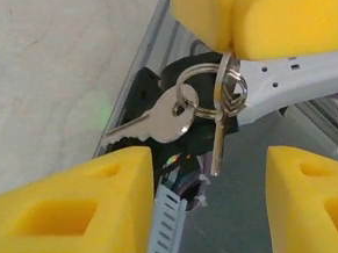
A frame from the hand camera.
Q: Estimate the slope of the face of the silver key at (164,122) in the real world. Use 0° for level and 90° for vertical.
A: 79 degrees
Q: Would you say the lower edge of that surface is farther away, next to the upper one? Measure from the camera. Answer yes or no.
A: no
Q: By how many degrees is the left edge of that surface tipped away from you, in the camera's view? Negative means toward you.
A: 58
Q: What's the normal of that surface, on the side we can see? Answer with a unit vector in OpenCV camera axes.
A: x=-0.84, y=-0.10, z=-0.54
